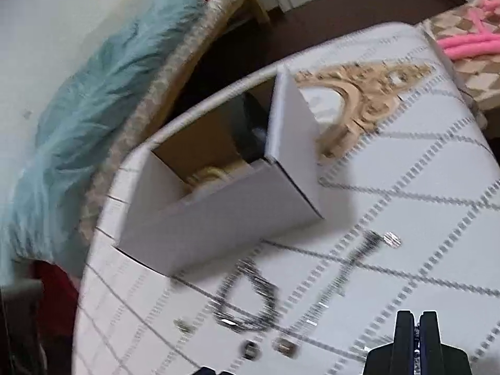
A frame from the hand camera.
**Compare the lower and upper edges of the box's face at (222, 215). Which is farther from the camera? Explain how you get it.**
Normal (right, down, forward): (-0.06, 0.76, -0.65)
Result: Lower

